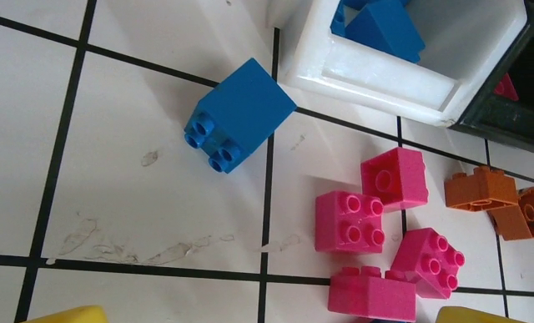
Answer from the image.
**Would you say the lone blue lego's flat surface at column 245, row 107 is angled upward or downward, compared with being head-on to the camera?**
Upward.

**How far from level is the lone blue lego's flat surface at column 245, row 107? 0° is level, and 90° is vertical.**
1 degree.

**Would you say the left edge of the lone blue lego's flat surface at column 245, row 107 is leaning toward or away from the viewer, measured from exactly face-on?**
Toward the viewer.

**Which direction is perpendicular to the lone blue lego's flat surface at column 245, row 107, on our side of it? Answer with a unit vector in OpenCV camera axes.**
x=0.41, y=-0.30, z=-0.86

